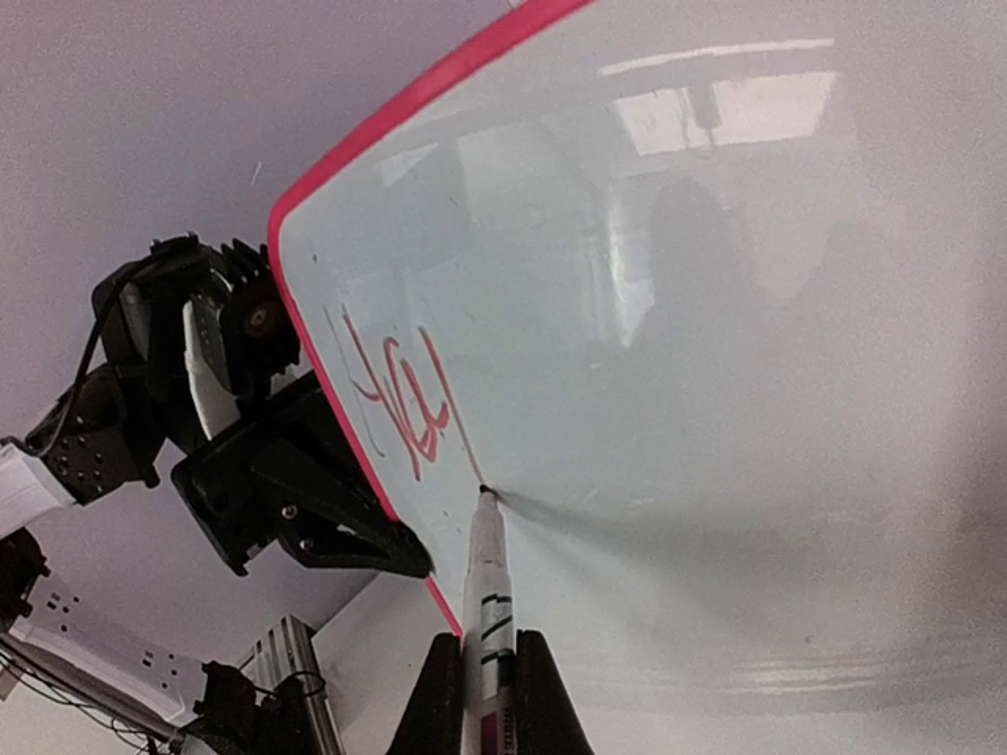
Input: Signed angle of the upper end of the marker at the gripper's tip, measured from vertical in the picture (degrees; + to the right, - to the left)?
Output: -1
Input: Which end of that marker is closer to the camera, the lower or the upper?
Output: Lower
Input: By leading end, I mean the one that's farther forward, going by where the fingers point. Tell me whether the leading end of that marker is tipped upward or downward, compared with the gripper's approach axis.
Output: Down
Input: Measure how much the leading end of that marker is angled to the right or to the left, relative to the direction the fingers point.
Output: 1° left
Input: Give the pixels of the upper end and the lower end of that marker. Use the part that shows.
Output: 485,486 and 491,754
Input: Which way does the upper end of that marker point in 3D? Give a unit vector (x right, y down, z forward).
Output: x=-0.04, y=-0.29, z=0.96
